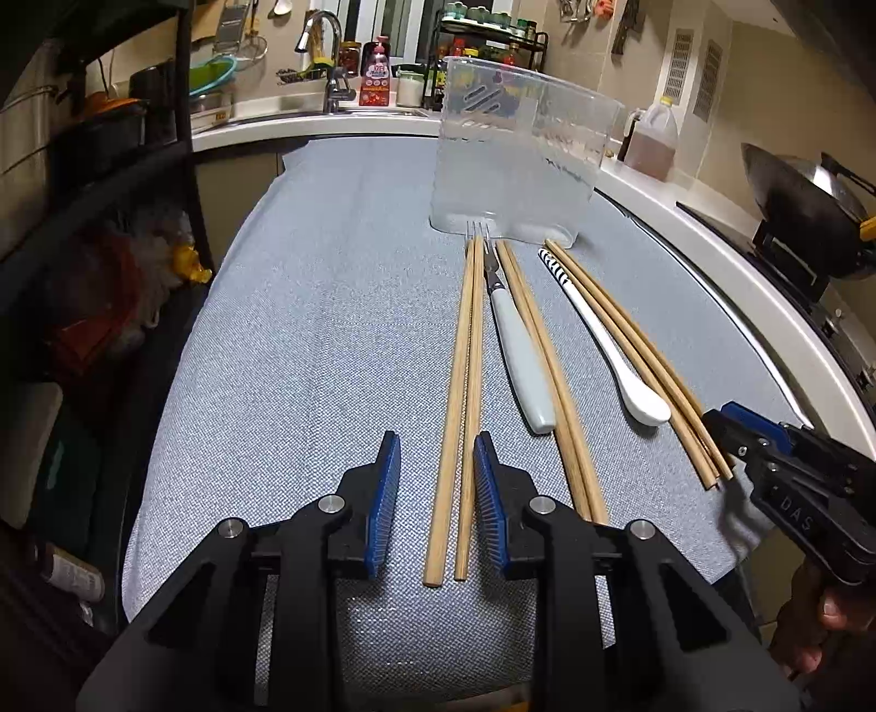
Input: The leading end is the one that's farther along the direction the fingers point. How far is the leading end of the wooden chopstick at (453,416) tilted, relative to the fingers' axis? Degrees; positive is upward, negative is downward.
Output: 30
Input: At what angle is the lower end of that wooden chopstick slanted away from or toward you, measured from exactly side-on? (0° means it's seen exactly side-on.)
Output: 47 deg toward.
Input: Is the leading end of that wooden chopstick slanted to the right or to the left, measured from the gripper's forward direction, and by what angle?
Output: 8 deg right.
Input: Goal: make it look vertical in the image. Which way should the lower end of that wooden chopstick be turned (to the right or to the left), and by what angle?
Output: Turn it 7 deg right.
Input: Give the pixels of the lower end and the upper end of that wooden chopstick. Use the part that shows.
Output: (431,586) and (471,244)
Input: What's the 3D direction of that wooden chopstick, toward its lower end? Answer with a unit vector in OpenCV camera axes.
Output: (-0.12, 0.71, -0.70)
